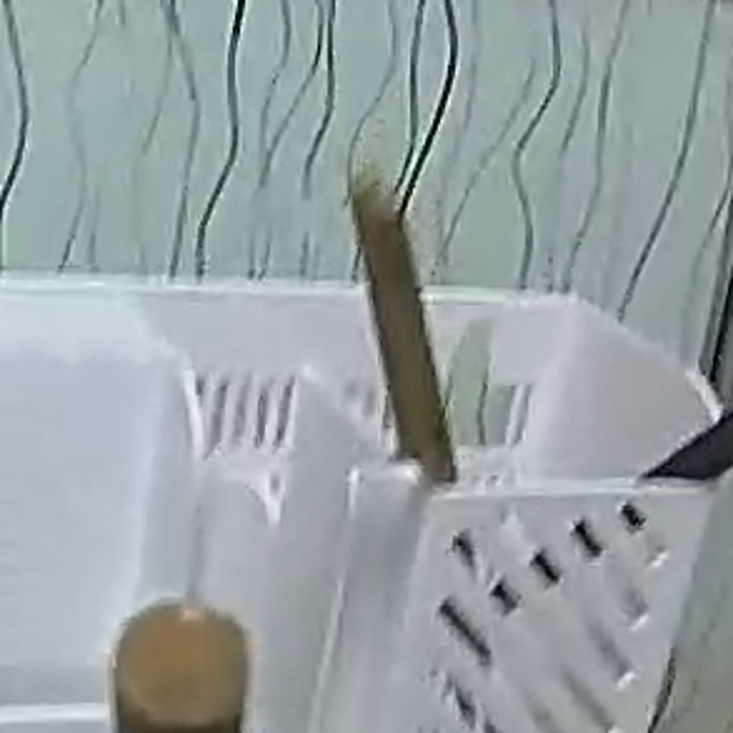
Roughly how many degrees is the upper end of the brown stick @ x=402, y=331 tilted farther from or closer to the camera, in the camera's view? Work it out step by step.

Ends: upper x=369, y=174; lower x=433, y=488
Axis, lower to upper (right, down, forward): [-0.15, -0.63, -0.76]
Result: Closer by 49°.

